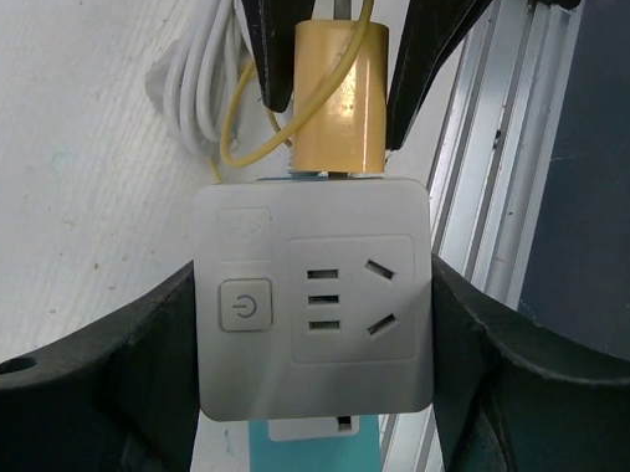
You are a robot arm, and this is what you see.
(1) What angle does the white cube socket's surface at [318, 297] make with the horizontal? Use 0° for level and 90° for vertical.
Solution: 14°
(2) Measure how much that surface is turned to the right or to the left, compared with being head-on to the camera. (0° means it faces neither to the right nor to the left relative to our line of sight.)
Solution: left by 1°
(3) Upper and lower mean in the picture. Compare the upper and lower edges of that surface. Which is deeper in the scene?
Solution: lower
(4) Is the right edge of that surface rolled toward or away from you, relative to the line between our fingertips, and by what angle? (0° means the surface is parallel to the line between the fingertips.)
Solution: away by 1°
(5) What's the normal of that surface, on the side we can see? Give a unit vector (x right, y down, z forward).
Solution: [-0.03, 0.14, -0.99]
